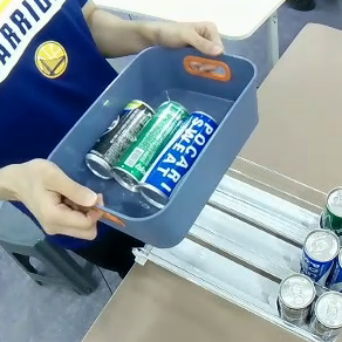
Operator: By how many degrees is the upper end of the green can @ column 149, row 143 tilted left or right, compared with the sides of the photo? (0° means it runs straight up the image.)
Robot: 38 deg right
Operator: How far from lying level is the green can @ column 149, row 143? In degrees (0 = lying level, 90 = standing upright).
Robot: 2 deg
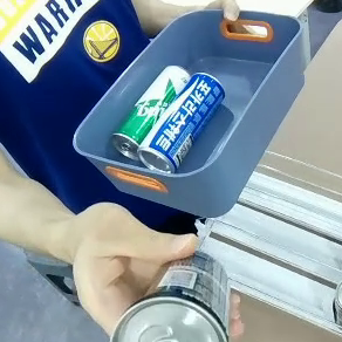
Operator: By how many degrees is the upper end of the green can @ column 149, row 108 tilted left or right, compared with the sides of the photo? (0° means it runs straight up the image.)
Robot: 37 deg right
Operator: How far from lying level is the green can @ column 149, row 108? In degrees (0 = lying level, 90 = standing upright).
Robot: 3 deg
